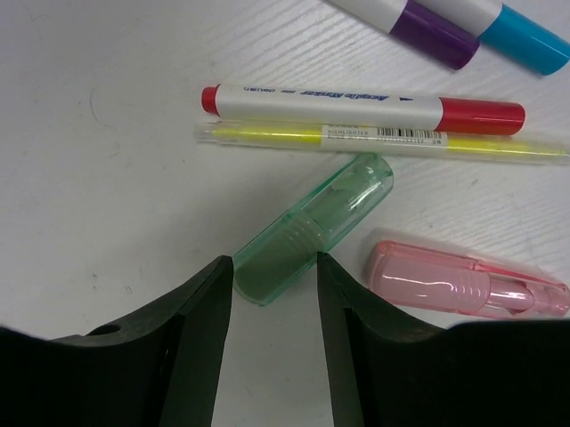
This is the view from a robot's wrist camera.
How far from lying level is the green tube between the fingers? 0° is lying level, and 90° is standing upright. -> 7°.
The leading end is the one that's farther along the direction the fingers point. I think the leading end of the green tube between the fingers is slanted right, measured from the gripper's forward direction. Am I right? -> Yep.
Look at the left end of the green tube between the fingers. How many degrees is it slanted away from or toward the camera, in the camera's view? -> Away from the camera by 7°.
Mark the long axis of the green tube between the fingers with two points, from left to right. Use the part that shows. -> <238, 293> and <386, 162>
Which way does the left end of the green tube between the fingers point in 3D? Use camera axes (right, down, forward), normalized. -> x=-0.73, y=0.66, z=0.14
